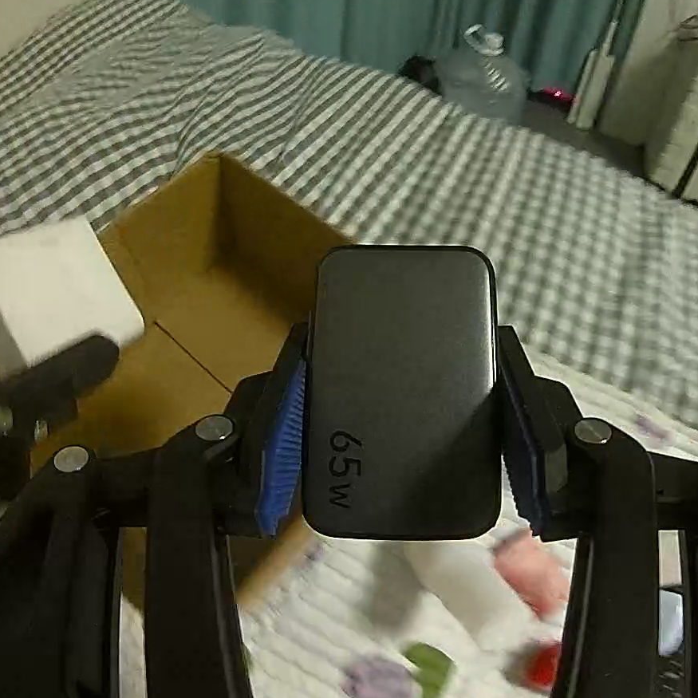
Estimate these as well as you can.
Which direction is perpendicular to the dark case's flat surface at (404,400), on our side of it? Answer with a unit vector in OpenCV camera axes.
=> (-0.16, -0.12, -0.98)
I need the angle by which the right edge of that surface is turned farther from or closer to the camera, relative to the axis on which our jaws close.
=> Closer by 3 degrees.
